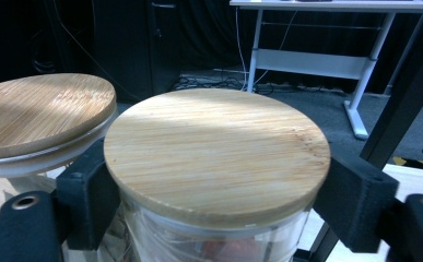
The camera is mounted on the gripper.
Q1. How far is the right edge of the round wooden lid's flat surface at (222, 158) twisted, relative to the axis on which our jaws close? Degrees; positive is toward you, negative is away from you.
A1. 0

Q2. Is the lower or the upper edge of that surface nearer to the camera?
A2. the lower edge

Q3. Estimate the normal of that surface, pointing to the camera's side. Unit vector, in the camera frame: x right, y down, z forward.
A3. (0.06, -0.83, -0.56)

